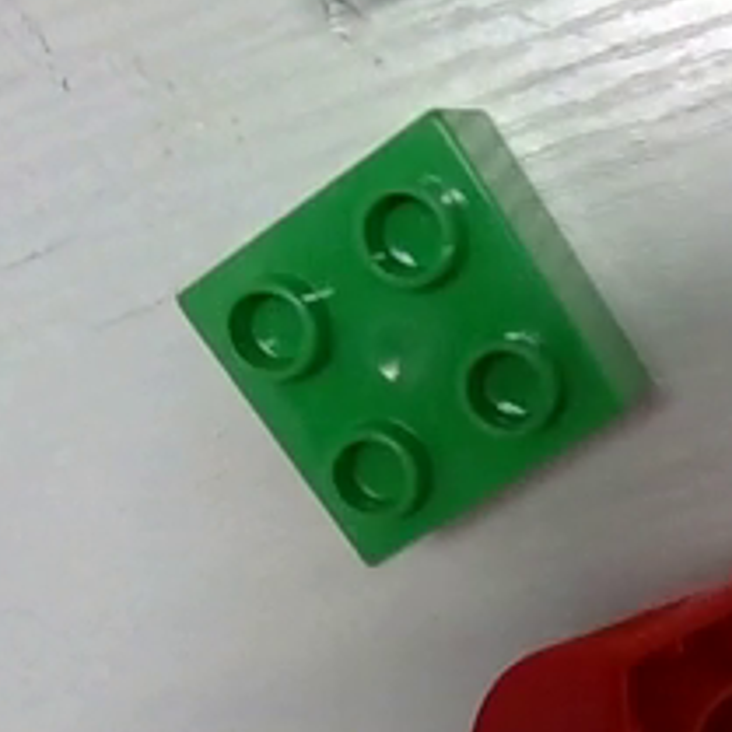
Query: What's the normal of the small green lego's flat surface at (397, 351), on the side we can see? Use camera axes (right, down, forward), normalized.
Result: [-0.28, 0.17, -0.95]
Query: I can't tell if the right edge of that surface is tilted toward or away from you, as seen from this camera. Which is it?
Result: Toward me
